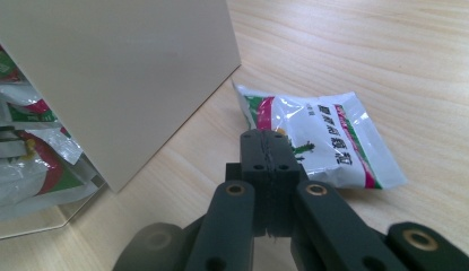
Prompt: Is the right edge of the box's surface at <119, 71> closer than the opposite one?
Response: Nope

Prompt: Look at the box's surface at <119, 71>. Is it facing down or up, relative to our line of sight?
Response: Down

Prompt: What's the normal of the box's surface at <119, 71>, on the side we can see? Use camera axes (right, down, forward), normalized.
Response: (0.76, 0.42, -0.49)

